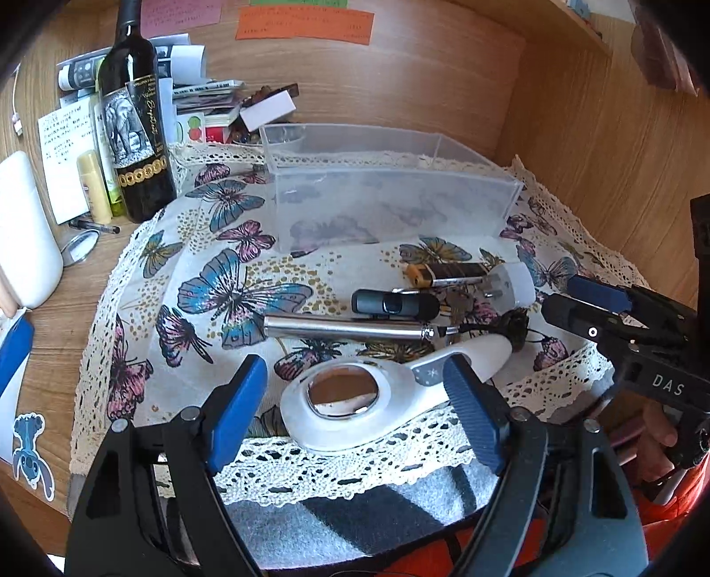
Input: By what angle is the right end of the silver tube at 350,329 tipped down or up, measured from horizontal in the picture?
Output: down by 3°
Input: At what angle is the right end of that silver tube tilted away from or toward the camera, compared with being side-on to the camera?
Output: away from the camera by 6°
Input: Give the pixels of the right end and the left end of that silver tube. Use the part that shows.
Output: 436,332 and 263,323
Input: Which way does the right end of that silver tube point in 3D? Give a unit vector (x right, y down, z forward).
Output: (0.99, 0.06, 0.10)
